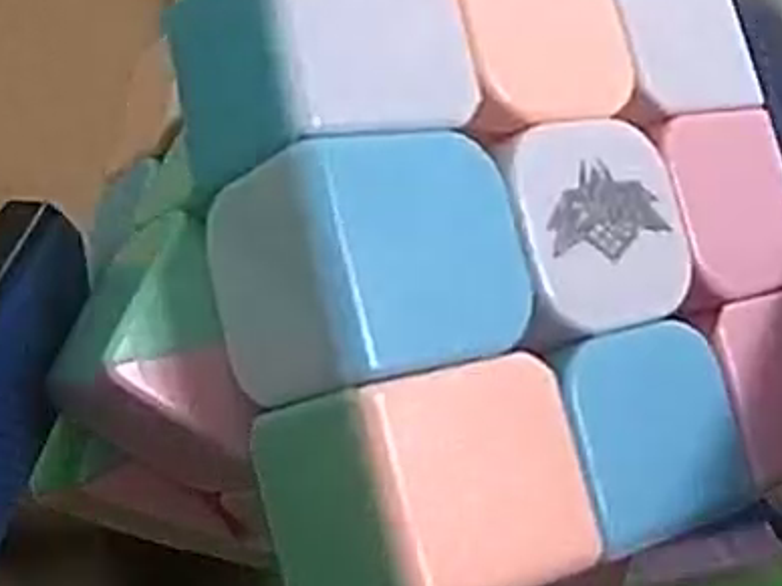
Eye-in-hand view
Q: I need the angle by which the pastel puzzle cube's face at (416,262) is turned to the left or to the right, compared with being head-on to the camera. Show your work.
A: Normal (right, down, forward): x=0.42, y=-0.25, z=-0.87
Result: right by 27 degrees
